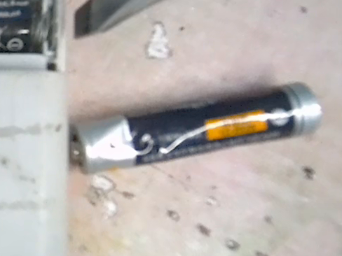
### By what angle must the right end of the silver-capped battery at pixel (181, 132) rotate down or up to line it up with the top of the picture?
Turn it 11° down.

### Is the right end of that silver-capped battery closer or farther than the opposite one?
Farther.

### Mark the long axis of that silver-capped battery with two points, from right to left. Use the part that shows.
(320, 104) and (70, 154)

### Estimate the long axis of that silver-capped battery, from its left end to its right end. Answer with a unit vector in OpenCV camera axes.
(0.91, -0.21, 0.35)

